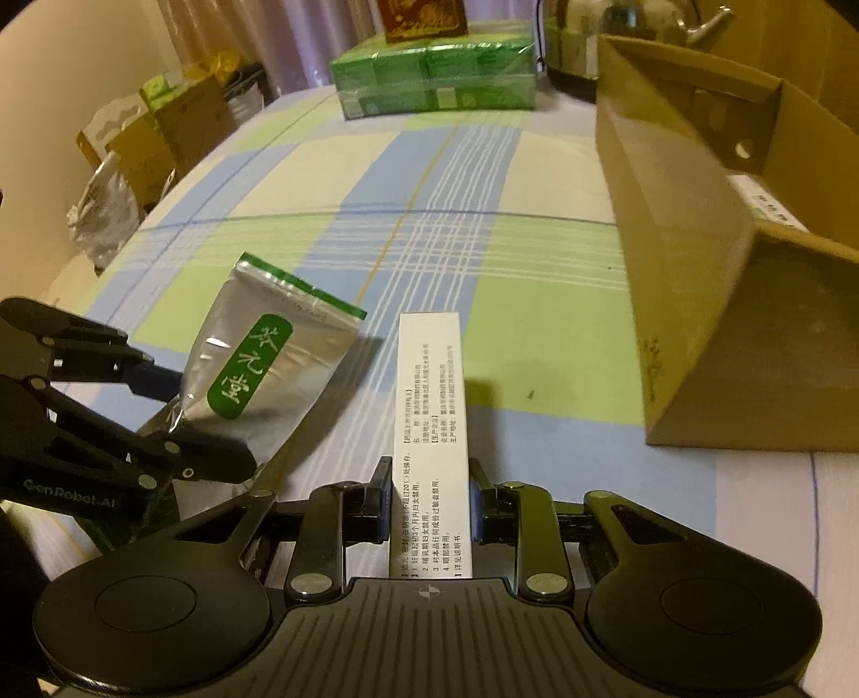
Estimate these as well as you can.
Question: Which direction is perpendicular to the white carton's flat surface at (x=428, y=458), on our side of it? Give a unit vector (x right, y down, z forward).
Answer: x=-0.06, y=-0.61, z=-0.79

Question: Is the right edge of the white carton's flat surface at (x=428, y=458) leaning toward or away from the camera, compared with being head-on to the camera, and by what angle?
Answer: 4° toward.

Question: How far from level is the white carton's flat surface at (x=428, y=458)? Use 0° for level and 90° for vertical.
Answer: 5°.

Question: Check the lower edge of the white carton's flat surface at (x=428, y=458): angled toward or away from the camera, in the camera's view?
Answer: Toward.

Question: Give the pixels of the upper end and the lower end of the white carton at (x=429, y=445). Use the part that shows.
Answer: (x=428, y=312) and (x=430, y=578)

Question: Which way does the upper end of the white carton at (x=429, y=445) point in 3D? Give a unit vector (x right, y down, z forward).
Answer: x=-0.01, y=-0.79, z=0.61

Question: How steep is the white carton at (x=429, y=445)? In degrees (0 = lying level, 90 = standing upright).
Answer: 1°.

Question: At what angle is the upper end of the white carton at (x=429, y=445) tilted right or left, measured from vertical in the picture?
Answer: 1° left.

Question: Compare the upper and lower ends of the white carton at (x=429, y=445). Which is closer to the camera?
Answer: Lower.

